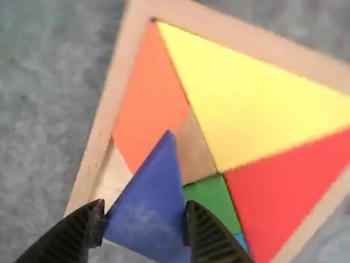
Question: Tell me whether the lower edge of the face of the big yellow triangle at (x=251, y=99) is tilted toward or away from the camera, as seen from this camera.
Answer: Away from the camera

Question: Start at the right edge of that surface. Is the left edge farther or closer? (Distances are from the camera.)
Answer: Closer

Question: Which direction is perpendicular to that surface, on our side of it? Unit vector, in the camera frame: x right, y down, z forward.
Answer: x=0.15, y=0.40, z=-0.90

